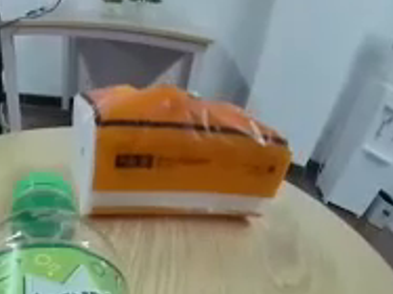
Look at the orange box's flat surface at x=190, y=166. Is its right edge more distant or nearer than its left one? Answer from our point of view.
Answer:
more distant
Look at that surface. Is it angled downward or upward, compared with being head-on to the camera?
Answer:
down
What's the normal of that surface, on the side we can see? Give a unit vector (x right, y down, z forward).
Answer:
[0.38, 0.31, -0.87]
